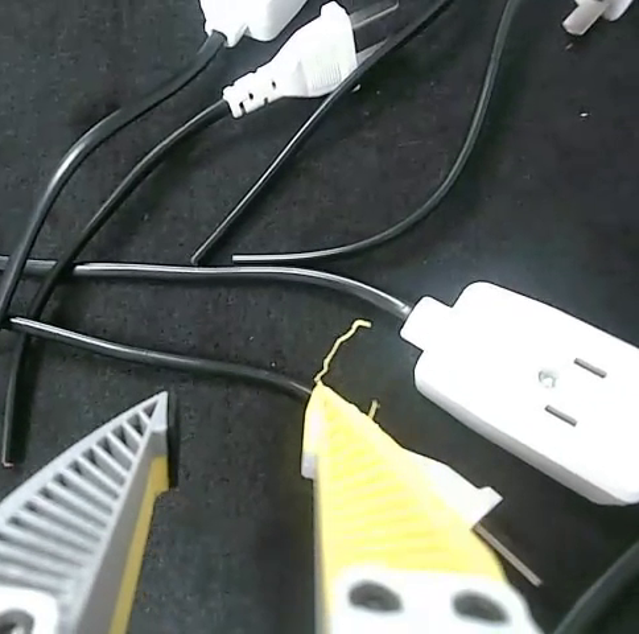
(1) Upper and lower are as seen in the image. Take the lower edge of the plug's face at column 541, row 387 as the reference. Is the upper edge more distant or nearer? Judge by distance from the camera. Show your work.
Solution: Normal (right, down, forward): x=-0.11, y=-0.31, z=-0.94
Result: more distant
